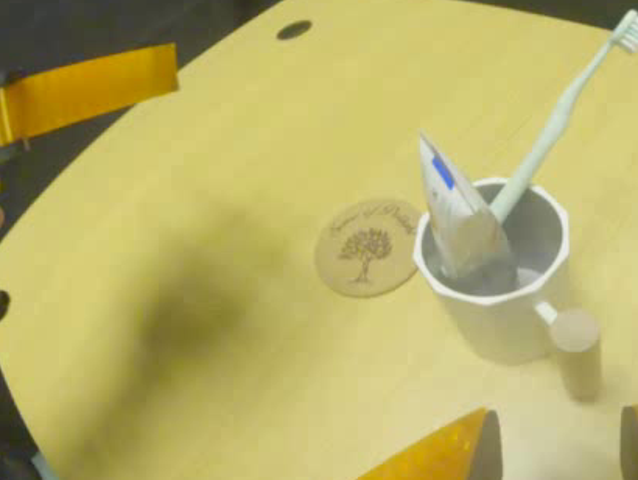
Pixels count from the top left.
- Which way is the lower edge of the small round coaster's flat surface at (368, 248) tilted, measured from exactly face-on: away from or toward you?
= Toward.
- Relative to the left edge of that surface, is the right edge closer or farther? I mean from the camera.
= Closer.
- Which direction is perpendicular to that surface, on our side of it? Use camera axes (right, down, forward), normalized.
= (-0.43, -0.54, -0.72)
